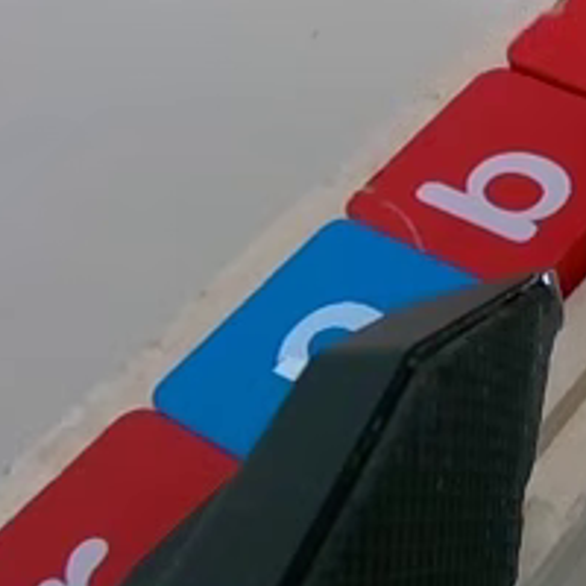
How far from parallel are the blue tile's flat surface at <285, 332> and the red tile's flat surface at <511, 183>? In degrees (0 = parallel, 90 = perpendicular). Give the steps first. Normal (right, down, forward): [-0.33, -0.61, -0.72]
Other normal: [-0.30, -0.60, -0.74]
Result: 2°
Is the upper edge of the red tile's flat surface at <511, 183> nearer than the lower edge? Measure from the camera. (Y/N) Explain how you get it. Normal (right, down, forward): [-0.30, -0.60, -0.74]
Result: N
